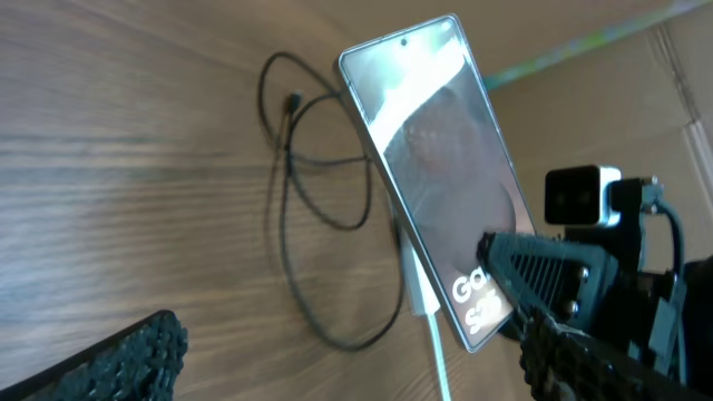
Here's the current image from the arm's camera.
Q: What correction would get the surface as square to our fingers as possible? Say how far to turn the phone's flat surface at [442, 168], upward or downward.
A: Turn it down by 29°
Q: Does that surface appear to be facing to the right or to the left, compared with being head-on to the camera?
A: Right
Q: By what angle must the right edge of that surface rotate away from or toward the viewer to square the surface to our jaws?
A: Turn it toward the viewer by 27°
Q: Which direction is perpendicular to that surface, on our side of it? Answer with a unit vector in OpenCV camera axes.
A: x=0.46, y=-0.04, z=-0.89
